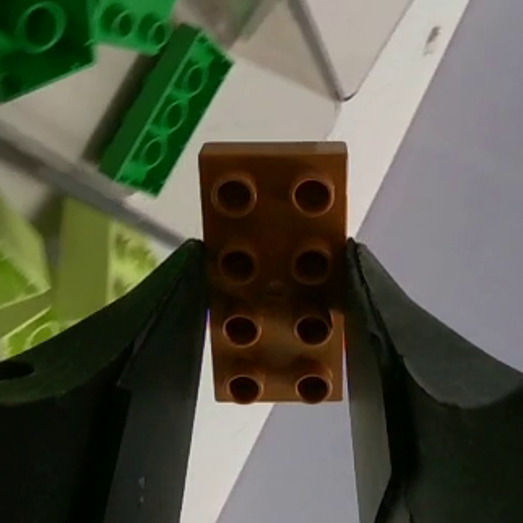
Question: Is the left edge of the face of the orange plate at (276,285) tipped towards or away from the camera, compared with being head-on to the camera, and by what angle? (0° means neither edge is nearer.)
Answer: 3 degrees away

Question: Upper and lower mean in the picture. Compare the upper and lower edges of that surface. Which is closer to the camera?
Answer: Upper

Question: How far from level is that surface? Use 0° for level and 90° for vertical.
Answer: 63 degrees

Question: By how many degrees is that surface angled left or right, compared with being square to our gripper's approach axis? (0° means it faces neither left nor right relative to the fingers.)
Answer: 1 degree left

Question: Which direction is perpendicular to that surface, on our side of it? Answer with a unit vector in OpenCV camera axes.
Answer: (-0.08, 0.40, -0.91)

